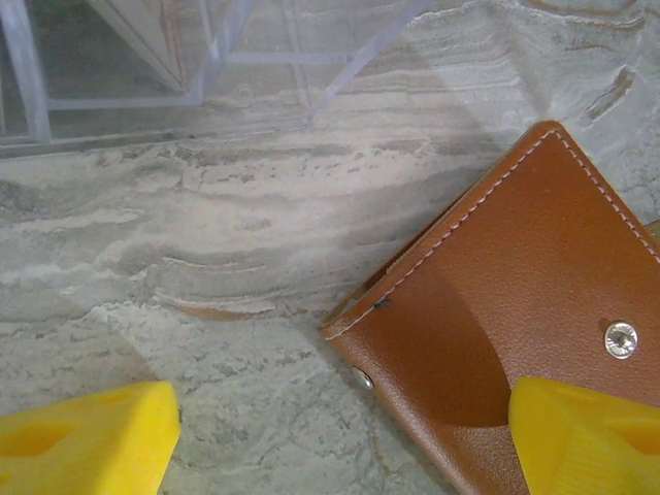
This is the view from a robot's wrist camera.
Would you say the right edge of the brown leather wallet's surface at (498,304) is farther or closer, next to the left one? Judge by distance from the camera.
farther

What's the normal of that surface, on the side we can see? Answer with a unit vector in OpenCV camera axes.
[0.11, -0.03, -0.99]

